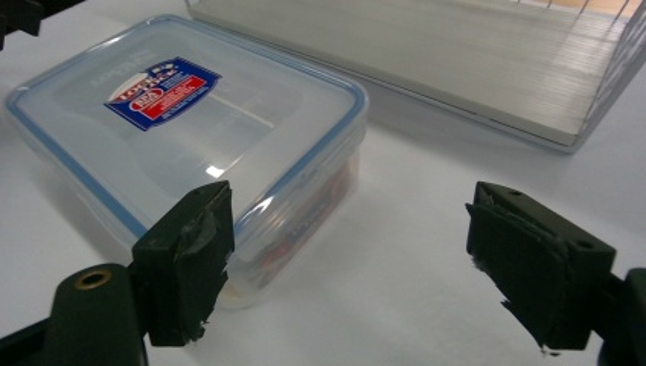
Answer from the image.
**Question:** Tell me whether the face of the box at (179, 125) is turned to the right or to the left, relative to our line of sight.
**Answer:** To the left

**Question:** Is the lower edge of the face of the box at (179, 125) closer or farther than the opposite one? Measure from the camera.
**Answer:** Closer

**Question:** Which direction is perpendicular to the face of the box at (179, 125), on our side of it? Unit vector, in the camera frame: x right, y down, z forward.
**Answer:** [-0.08, -0.59, -0.80]

